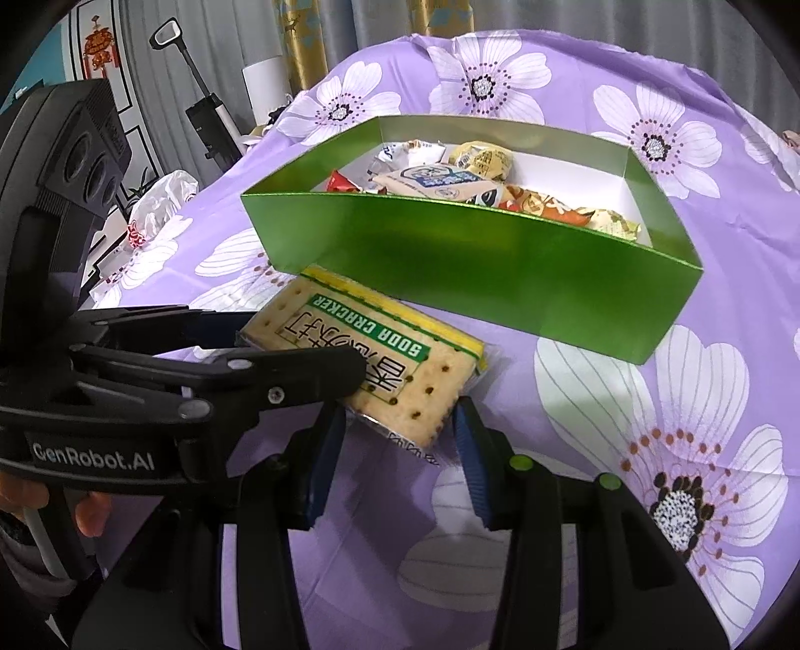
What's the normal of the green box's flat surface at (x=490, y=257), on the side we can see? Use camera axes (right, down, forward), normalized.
x=-0.43, y=0.73, z=-0.53
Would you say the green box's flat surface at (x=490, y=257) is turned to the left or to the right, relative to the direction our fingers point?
left
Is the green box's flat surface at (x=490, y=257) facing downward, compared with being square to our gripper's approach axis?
yes
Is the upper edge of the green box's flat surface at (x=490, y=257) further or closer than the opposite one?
closer
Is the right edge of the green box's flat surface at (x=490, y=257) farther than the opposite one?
no
